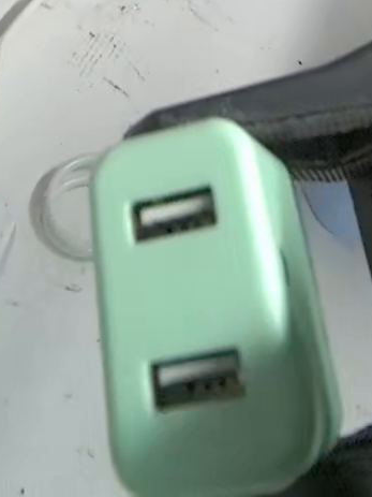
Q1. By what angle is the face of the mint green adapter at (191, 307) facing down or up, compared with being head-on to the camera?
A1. down by 3 degrees

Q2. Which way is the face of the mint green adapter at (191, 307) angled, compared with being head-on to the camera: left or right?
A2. left

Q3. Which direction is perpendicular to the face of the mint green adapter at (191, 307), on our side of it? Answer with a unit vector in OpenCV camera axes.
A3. [-0.18, 0.00, -0.98]

